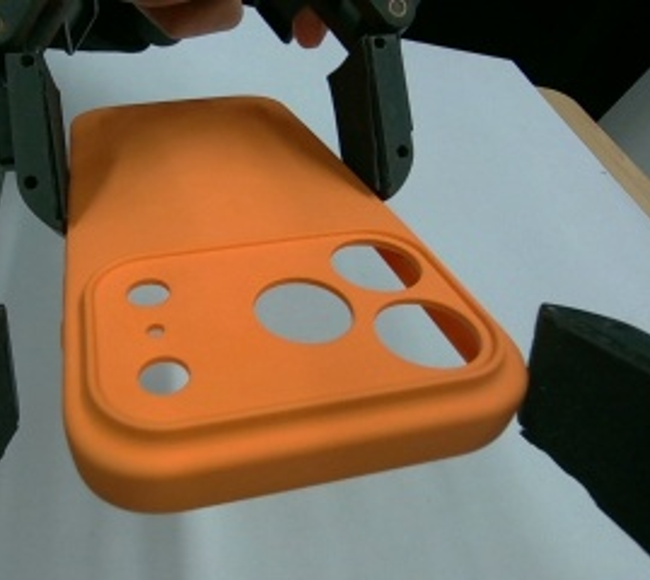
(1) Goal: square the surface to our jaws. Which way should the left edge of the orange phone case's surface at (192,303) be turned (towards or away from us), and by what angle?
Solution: 0°
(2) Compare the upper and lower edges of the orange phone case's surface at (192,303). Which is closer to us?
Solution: lower
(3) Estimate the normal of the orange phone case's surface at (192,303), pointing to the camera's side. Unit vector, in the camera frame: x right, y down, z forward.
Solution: x=0.13, y=-0.79, z=-0.60
